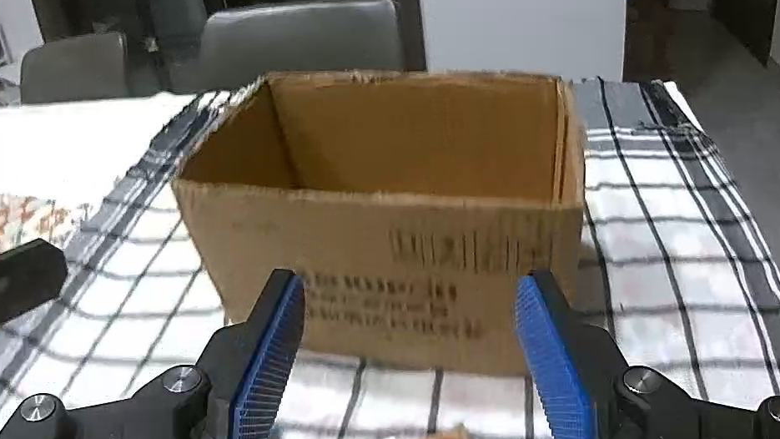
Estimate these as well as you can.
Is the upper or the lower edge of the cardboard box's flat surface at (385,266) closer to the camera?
Upper.
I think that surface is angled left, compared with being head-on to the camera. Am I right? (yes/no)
Yes.
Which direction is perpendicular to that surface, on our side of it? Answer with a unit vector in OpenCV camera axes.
(-0.24, 0.65, -0.72)
